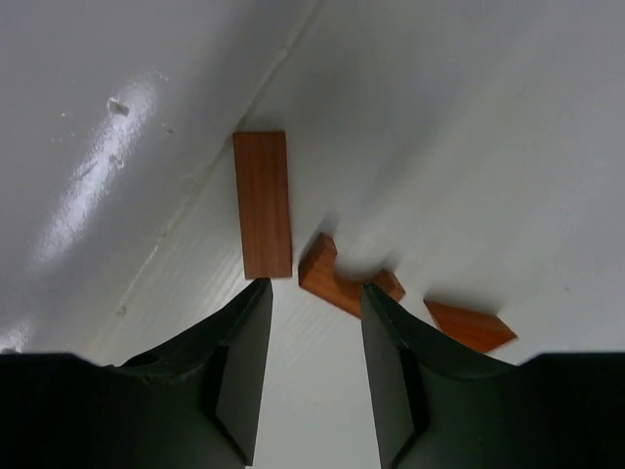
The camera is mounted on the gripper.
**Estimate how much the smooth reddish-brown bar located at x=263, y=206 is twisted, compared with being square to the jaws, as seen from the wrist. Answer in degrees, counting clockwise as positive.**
-1

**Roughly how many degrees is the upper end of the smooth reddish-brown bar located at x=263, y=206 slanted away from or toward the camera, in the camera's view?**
toward by 11°

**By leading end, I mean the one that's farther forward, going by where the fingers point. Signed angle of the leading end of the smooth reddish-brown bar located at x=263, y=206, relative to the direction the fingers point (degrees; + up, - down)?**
57

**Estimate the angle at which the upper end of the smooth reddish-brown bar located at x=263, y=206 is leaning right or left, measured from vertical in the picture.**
left by 3°

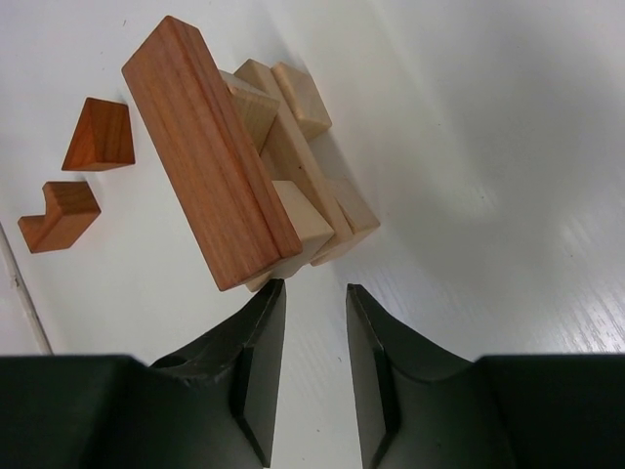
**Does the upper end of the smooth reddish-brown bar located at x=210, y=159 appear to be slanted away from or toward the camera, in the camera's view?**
away

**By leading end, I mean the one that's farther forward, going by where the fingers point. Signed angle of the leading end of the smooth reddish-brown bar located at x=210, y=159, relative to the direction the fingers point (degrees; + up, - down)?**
35

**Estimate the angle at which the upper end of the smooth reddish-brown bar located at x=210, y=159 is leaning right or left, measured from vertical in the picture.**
left by 25°

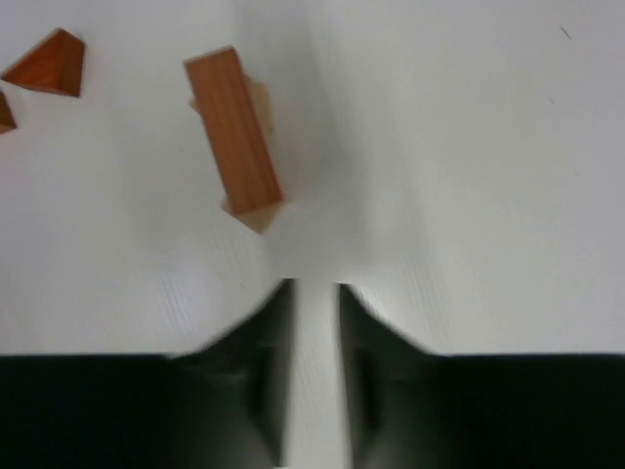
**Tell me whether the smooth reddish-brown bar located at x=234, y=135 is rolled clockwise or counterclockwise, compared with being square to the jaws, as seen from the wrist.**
counterclockwise

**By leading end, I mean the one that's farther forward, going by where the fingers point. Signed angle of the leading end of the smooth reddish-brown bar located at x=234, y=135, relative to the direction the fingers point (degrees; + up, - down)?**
47

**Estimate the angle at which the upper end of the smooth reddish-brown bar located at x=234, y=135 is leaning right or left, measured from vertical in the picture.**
left by 18°

